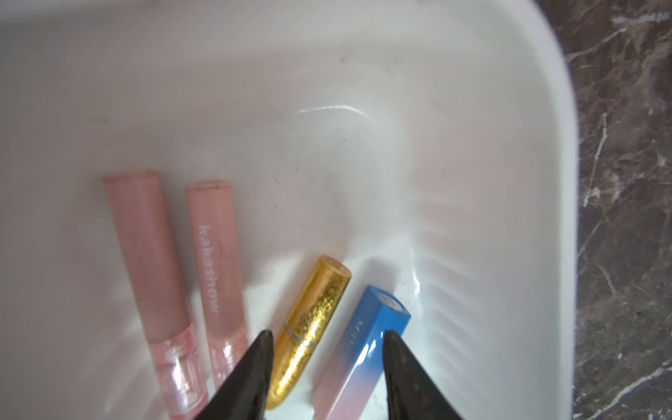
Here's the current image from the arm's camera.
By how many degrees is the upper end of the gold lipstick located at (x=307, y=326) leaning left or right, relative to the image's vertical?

25 degrees right.

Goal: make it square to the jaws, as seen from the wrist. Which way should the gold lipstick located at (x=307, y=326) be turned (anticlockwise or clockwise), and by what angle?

Turn it 28 degrees anticlockwise.

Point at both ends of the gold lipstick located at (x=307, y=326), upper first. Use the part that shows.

(x=337, y=260) and (x=268, y=409)

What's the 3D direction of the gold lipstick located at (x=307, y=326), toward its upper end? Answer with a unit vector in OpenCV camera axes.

x=0.44, y=-0.90, z=-0.03

